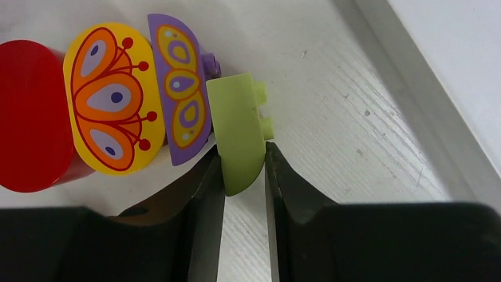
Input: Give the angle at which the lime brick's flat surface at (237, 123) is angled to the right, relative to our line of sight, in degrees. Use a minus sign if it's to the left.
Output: 0
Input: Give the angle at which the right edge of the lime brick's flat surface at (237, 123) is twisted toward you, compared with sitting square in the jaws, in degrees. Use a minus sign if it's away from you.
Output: -4
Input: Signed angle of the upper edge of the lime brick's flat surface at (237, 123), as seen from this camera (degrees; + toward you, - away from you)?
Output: 2
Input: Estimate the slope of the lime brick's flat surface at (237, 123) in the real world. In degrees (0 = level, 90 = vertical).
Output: 13°.
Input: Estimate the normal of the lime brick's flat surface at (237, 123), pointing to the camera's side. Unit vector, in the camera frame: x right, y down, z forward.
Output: [0.04, 0.10, -0.99]
